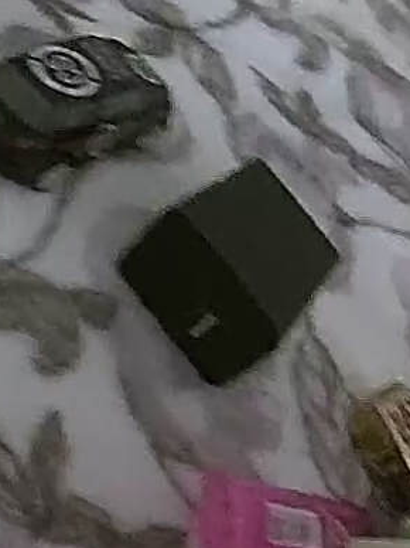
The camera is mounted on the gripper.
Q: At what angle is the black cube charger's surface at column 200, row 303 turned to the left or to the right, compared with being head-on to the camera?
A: left by 30 degrees
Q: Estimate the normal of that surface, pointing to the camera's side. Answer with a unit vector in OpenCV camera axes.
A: [-0.45, 0.38, -0.81]
